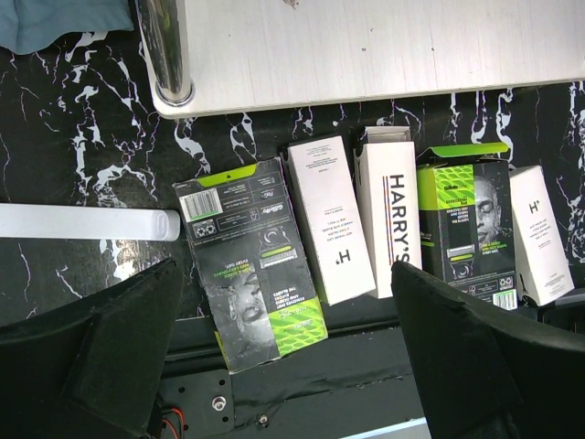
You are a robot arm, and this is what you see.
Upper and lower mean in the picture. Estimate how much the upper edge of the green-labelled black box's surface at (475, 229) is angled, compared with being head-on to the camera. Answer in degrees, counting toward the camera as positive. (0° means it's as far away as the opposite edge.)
5
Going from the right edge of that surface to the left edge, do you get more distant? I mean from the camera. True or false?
False
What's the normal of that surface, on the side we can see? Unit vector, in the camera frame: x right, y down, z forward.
(0.25, 0.04, -0.97)
